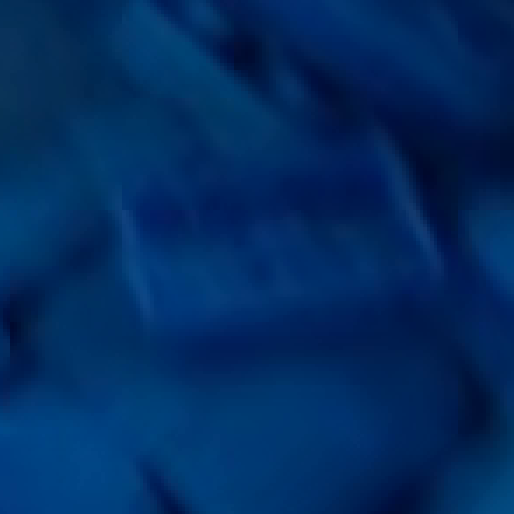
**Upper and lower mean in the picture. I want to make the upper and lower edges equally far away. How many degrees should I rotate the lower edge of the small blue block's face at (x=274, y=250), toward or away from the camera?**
turn it away from the camera by 31°

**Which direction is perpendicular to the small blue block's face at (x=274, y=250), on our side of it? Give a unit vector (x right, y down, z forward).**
x=-0.06, y=-0.51, z=-0.86

